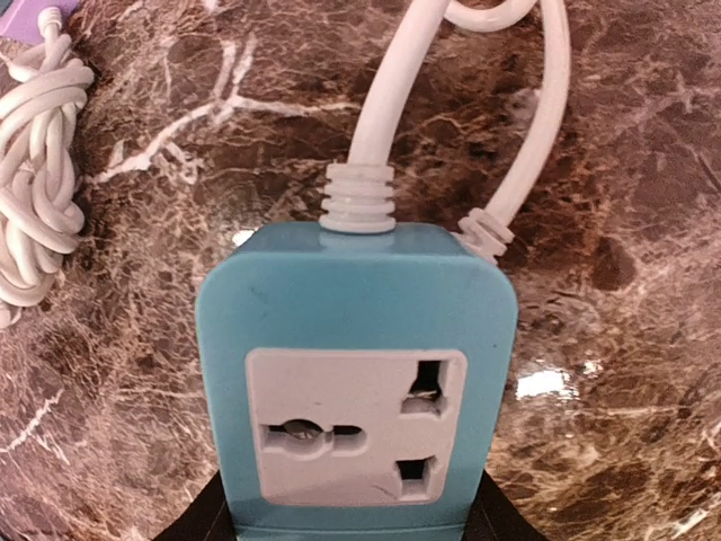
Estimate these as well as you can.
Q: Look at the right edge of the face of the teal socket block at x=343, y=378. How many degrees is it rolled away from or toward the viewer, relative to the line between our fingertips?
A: away from the viewer by 1 degree
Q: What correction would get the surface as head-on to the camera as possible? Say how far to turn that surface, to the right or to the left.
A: 0 degrees
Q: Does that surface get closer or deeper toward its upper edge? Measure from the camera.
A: closer
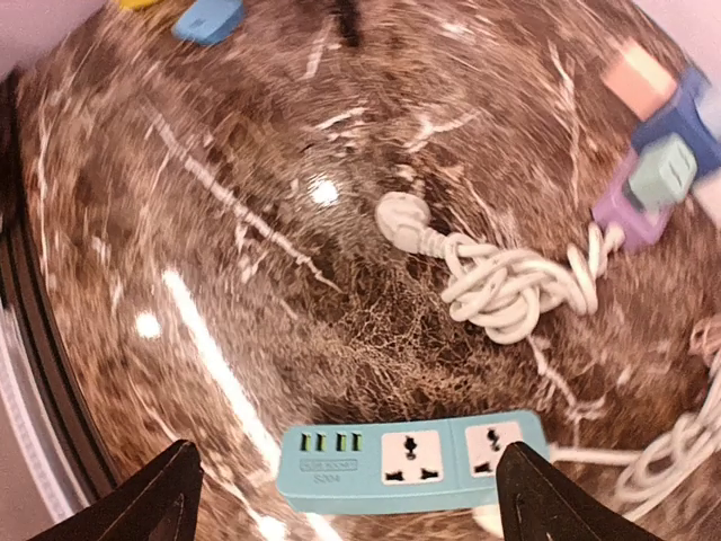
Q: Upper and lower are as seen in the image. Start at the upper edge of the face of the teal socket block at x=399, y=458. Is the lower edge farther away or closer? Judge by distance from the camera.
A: closer
